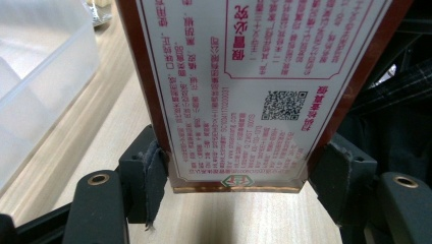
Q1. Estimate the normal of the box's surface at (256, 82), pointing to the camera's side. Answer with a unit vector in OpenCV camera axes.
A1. [-0.02, 0.68, -0.74]

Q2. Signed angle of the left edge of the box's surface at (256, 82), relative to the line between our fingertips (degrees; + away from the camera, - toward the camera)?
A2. 1

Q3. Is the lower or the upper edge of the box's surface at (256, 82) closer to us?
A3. upper

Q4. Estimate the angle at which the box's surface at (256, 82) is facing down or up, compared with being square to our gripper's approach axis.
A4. down by 25°

